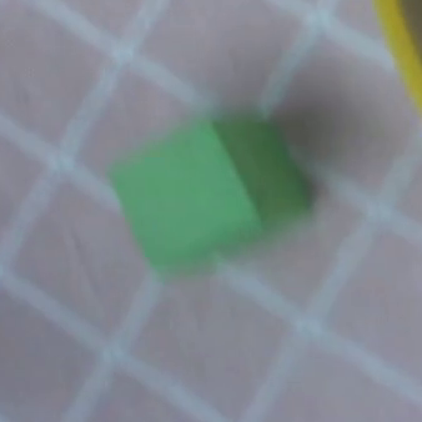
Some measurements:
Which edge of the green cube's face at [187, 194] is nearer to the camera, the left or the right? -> The right edge
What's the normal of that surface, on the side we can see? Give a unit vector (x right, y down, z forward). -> (-0.48, 0.10, -0.87)
